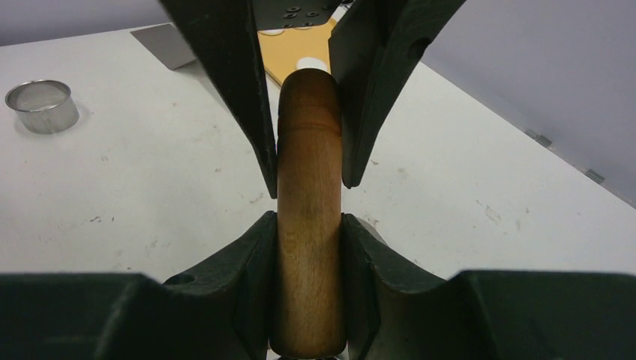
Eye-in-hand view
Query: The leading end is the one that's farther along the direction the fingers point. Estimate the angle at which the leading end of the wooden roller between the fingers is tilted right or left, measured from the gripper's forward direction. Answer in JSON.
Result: {"direction": "none", "degrees": 0}
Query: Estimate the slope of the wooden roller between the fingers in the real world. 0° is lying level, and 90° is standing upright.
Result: 21°.
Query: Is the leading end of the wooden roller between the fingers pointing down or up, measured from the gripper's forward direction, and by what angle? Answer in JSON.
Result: {"direction": "up", "degrees": 21}
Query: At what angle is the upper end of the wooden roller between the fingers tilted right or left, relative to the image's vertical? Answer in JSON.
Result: {"direction": "right", "degrees": 1}
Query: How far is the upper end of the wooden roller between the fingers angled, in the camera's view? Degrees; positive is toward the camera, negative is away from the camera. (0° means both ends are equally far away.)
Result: -17
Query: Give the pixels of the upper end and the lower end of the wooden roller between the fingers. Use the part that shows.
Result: (310, 69) and (307, 358)
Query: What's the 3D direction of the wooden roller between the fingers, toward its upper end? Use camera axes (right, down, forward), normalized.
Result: (0.00, -0.94, 0.33)
